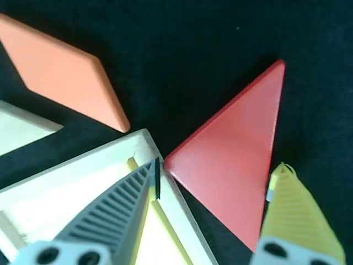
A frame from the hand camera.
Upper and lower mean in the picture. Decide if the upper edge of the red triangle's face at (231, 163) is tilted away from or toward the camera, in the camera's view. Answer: toward
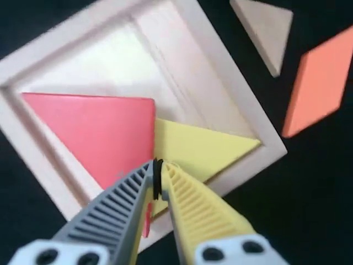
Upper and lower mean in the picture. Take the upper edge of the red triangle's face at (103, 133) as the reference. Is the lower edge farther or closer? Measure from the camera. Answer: farther
